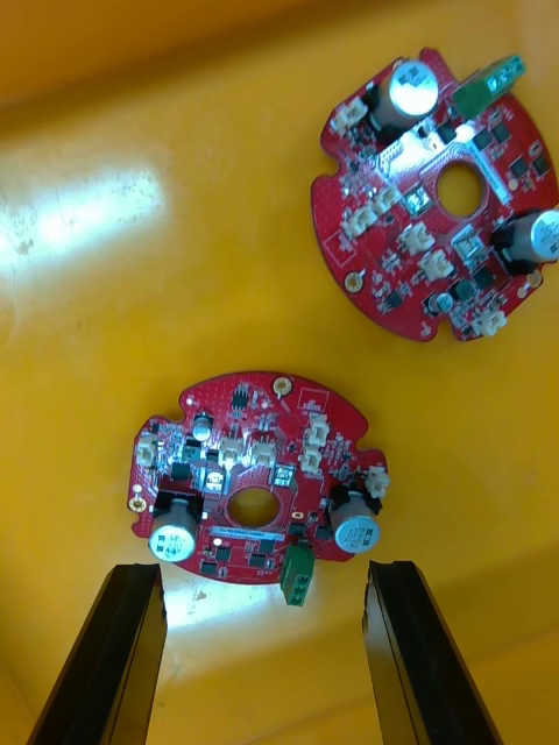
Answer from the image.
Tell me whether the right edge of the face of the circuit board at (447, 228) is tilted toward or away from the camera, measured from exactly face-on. Away
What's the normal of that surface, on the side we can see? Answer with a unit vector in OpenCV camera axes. x=0.24, y=0.11, z=-0.97
